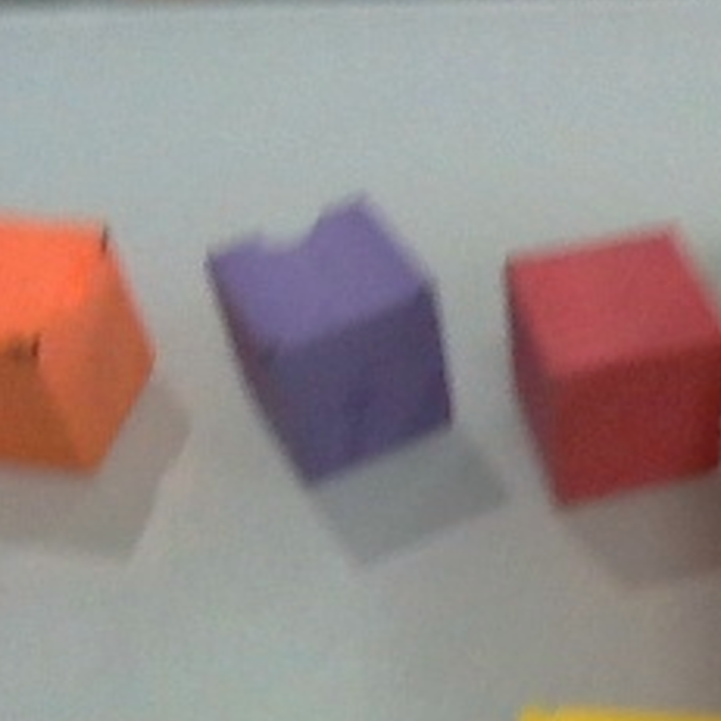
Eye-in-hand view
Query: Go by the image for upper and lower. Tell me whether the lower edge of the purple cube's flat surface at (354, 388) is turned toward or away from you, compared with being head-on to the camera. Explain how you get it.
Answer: Normal (right, down, forward): x=0.39, y=0.57, z=-0.72
Result: away
